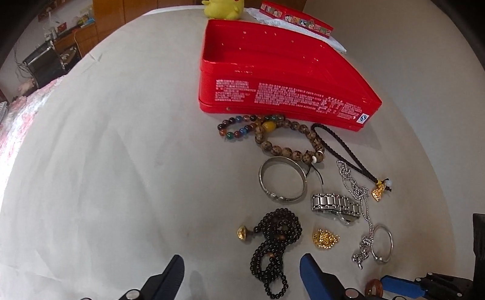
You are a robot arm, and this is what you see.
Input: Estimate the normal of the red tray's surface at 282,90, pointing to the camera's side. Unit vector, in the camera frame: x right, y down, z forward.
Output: (0.12, 0.78, -0.61)
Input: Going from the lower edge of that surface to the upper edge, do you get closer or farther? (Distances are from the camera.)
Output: Closer
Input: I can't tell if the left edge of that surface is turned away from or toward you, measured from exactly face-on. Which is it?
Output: Toward me
